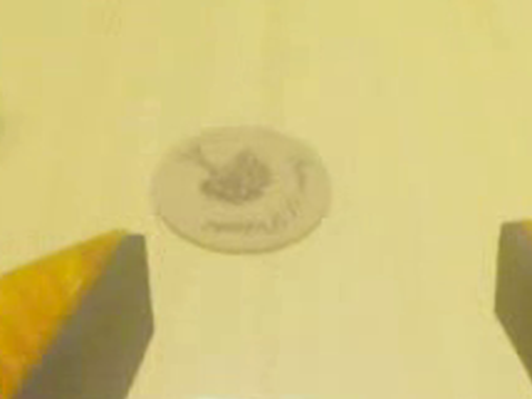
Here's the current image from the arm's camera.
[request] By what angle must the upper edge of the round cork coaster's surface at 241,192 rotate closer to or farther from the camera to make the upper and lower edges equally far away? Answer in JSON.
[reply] {"turn": "closer", "degrees": 35}
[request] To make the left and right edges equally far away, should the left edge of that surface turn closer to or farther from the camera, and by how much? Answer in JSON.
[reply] {"turn": "farther", "degrees": 2}
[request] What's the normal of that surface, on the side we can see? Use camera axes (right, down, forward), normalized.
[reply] [0.05, -0.57, -0.82]
